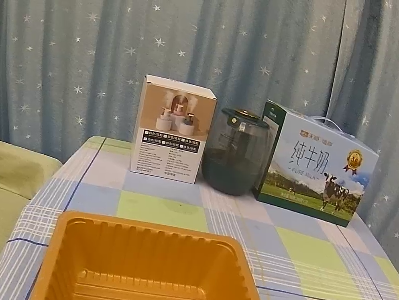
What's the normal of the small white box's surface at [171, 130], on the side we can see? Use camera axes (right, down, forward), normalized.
(0.16, 0.31, -0.94)

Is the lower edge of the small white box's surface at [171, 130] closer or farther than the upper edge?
farther

